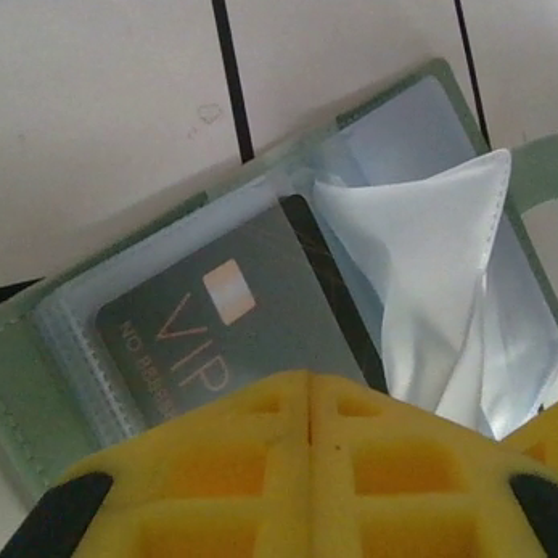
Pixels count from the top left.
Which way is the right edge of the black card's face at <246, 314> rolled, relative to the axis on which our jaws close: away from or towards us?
away

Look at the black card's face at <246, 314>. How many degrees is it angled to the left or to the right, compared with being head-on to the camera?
right by 34°

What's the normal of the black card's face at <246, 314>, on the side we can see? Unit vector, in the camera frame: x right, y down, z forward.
x=0.60, y=-0.02, z=-0.80

